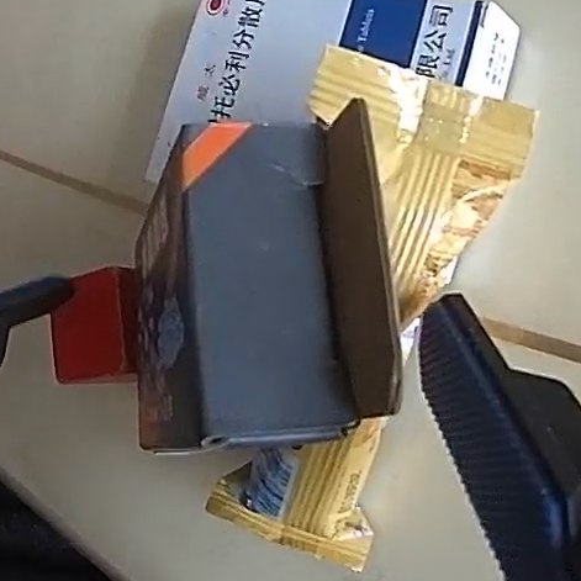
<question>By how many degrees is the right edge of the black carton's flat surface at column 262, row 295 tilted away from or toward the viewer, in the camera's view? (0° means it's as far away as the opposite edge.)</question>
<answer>8° away</answer>
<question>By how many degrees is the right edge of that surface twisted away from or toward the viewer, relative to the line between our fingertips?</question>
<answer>3° away</answer>
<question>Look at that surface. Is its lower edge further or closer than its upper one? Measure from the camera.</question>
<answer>Closer</answer>
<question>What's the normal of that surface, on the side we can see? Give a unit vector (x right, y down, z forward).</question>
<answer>x=0.17, y=-0.21, z=-0.96</answer>
